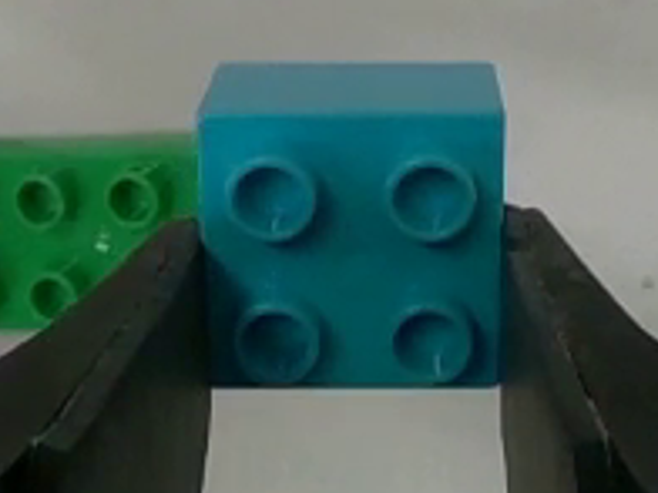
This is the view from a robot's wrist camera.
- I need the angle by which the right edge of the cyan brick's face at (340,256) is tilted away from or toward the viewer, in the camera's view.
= 2 deg toward the viewer
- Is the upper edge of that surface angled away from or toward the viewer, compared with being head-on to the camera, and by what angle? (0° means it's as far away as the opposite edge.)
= 21 deg toward the viewer
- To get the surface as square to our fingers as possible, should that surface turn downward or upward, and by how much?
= turn it 37 deg downward
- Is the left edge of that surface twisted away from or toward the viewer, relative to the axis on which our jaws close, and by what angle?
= 1 deg toward the viewer
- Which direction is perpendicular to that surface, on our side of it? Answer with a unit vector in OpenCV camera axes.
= [-0.05, 0.34, -0.94]
